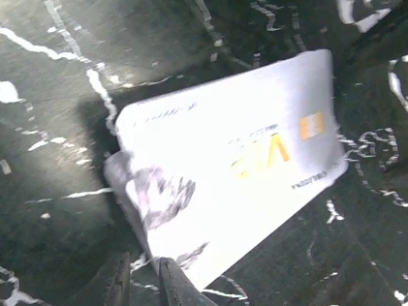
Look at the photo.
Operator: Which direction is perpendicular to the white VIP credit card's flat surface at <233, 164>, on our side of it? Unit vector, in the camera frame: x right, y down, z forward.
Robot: (0.53, 0.13, -0.84)
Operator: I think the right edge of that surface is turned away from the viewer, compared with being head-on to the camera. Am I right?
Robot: Yes.
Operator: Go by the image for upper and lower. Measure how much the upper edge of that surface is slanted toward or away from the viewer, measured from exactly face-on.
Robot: 11° toward the viewer.
